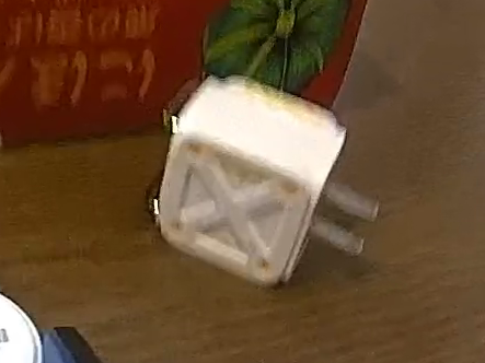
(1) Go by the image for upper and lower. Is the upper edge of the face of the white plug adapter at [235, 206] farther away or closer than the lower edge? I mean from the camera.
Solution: Closer
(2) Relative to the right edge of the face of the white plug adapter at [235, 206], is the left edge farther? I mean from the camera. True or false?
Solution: True
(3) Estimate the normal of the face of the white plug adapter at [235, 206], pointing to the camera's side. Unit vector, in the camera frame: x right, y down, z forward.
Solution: x=-0.32, y=0.52, z=-0.79
